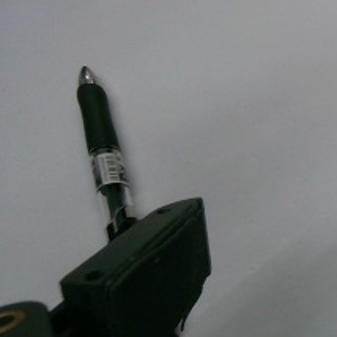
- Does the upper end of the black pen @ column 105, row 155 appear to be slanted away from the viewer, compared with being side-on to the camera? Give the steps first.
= Ends: upper column 83, row 66; lower column 124, row 236
Axis, lower to upper (right, down, forward): [-0.22, -0.80, 0.56]
Result: Yes.
